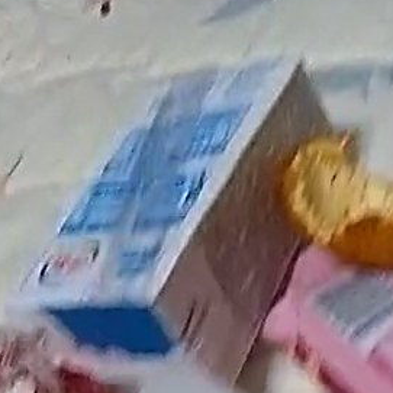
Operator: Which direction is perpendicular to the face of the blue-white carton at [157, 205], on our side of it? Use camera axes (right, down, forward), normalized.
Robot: (-0.45, -0.74, -0.49)
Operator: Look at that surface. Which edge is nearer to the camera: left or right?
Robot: the right edge
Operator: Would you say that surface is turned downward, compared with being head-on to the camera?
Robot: no
